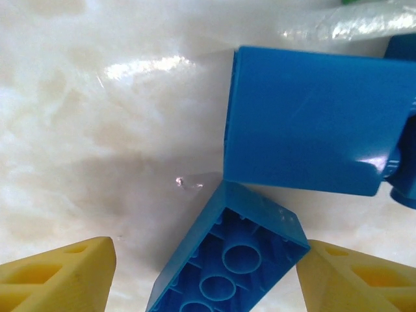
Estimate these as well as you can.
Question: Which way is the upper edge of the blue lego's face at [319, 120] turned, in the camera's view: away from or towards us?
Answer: towards us

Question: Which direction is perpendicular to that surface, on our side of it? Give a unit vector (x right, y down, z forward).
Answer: [-0.07, 0.37, -0.93]

